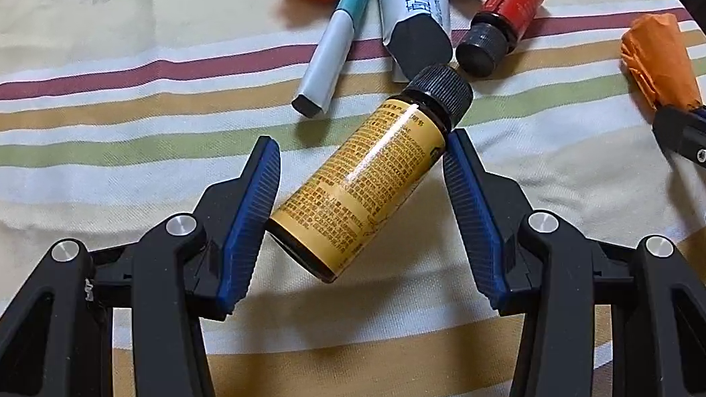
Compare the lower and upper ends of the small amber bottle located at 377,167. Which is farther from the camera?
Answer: Upper
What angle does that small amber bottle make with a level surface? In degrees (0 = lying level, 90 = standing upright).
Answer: 1 degree
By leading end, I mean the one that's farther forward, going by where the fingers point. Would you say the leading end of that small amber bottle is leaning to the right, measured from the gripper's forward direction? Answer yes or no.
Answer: Yes
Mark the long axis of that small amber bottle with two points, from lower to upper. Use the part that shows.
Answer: 295,259 and 455,71
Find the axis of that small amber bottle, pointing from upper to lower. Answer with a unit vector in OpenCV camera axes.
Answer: x=-0.63, y=0.74, z=-0.26
